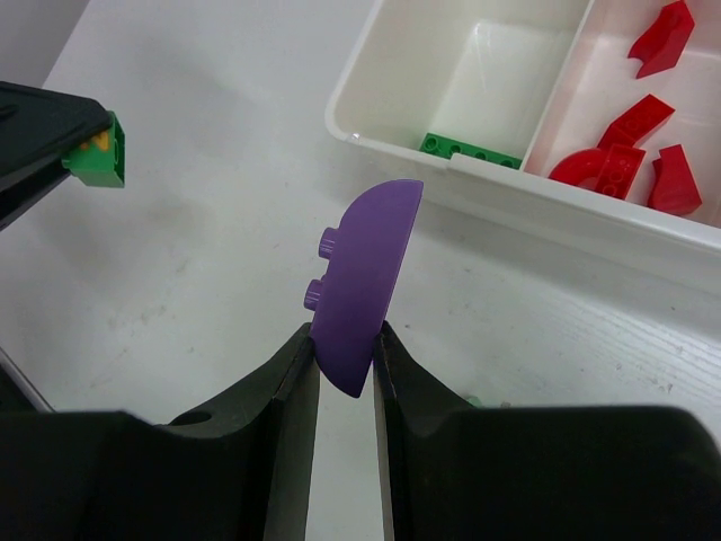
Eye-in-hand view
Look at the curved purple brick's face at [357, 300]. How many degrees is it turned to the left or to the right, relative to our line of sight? 6 degrees left
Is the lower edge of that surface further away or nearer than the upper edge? further away
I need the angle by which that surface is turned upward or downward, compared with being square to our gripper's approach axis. 43 degrees up
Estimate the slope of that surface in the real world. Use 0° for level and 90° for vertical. 23 degrees
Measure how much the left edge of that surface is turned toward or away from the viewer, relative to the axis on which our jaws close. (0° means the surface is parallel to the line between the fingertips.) 5 degrees away
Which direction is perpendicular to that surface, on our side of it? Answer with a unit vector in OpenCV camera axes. (-0.09, 0.12, -0.99)
